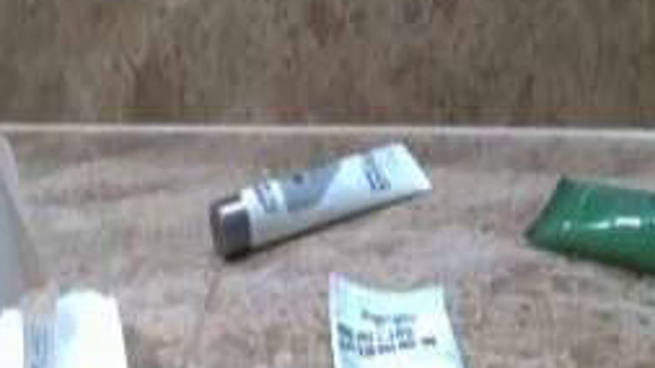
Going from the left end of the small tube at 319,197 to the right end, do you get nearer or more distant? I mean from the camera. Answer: More distant
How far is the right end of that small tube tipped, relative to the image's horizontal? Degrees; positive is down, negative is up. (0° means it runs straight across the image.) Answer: -17
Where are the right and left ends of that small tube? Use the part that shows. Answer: 427,165 and 211,230
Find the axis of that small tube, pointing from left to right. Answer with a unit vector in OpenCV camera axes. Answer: [0.89, -0.20, 0.42]
